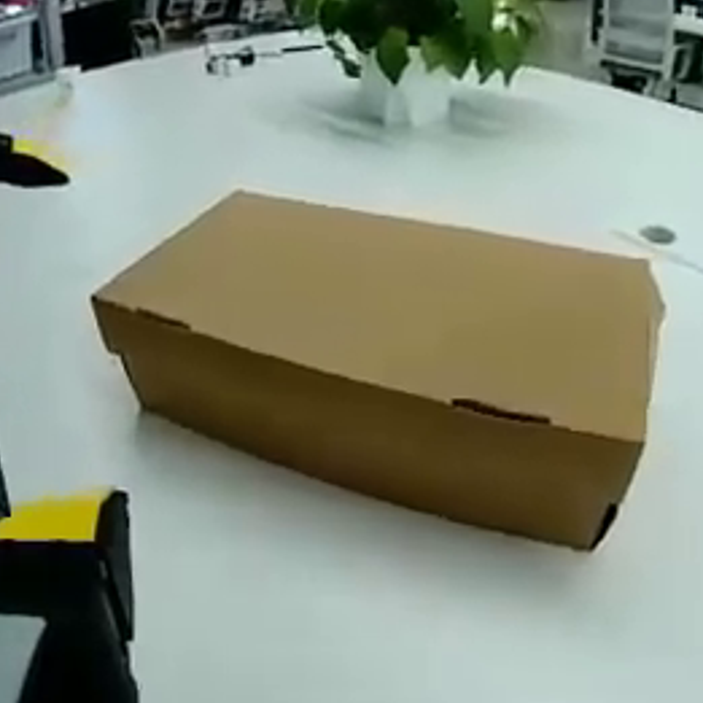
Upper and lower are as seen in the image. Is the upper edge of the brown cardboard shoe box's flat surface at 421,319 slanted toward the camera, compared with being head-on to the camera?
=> No.
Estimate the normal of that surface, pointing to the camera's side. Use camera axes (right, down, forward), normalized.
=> x=-0.07, y=-0.77, z=-0.63
